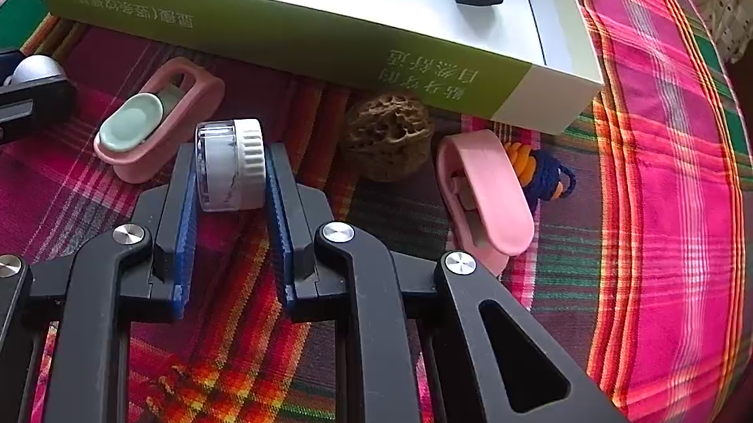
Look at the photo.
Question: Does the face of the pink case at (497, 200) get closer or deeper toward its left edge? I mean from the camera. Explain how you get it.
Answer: Normal (right, down, forward): x=0.20, y=-0.41, z=-0.89
Result: closer

